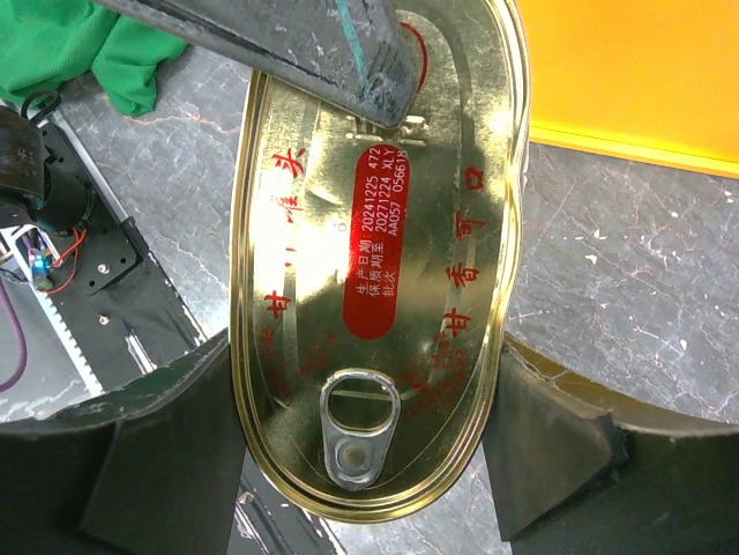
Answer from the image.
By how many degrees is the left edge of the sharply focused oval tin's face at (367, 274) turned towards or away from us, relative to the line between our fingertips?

away from us by 4°

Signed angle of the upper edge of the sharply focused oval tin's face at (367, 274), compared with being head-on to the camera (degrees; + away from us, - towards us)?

-4

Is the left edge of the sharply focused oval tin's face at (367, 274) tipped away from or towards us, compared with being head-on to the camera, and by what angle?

away from us by 4°

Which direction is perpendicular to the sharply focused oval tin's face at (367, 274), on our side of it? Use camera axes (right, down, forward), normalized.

[-0.07, 0.08, -0.99]

